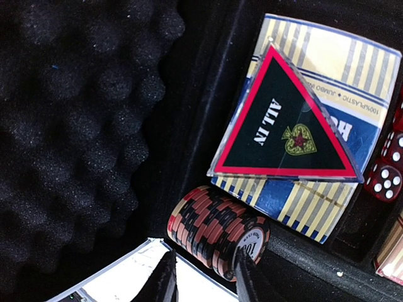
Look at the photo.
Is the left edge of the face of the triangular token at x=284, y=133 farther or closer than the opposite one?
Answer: farther
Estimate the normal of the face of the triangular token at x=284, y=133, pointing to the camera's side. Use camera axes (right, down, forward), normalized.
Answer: [-0.56, 0.10, -0.82]
